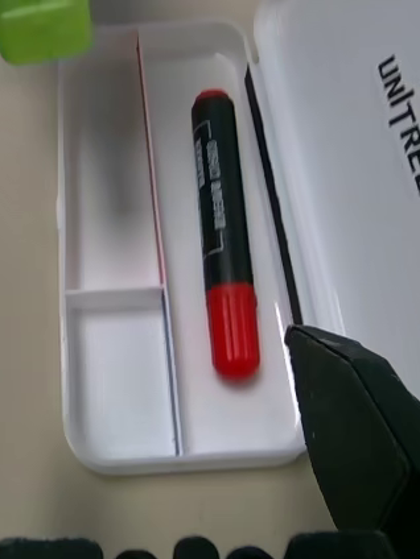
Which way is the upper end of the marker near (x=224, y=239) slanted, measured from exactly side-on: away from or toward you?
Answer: away
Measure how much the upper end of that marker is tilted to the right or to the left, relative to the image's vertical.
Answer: left by 5°
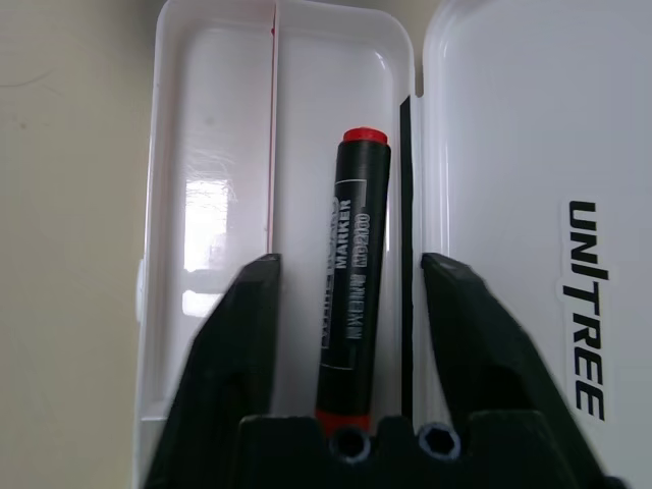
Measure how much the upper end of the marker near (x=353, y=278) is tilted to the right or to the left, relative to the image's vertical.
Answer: right by 5°
